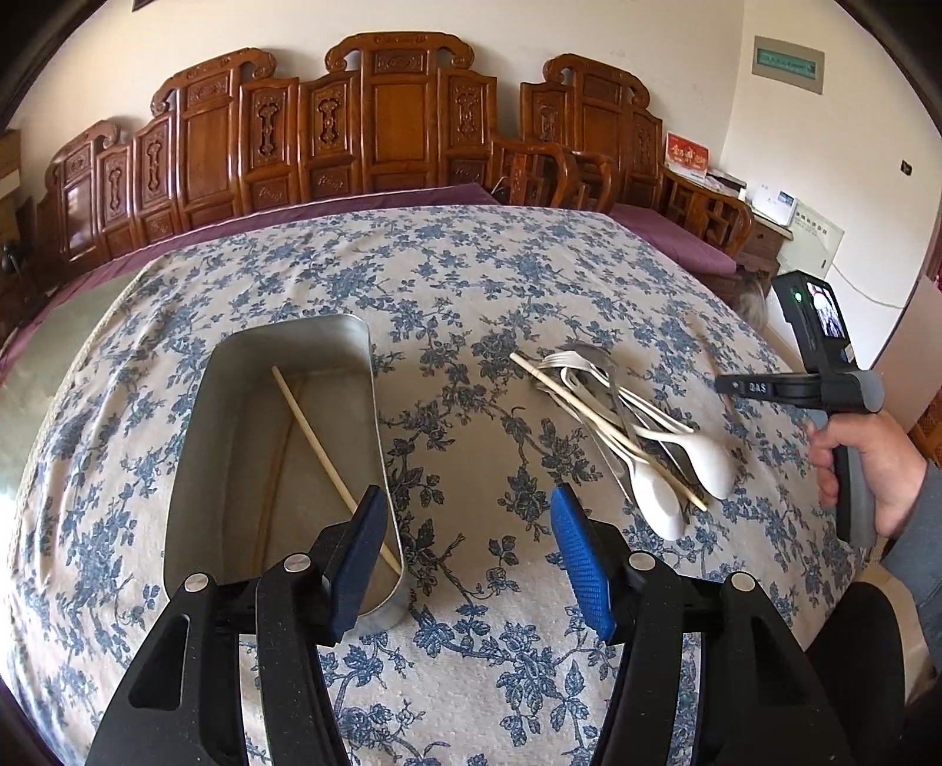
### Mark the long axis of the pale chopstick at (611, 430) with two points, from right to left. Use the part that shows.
(707, 510) and (510, 354)

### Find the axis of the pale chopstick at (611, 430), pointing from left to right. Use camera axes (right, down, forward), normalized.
x=0.71, y=0.57, z=-0.41

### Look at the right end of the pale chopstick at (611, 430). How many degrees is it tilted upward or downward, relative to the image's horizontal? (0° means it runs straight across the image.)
Down by 38 degrees.

